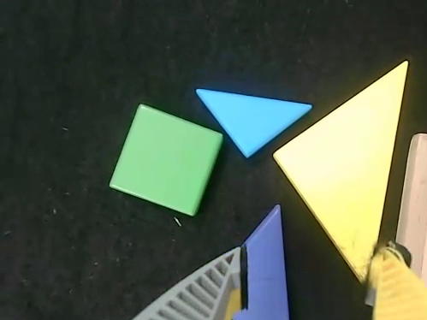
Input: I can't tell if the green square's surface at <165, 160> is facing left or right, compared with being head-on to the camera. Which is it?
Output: left
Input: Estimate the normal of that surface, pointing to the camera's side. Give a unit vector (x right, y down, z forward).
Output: (-0.09, -0.12, -0.99)
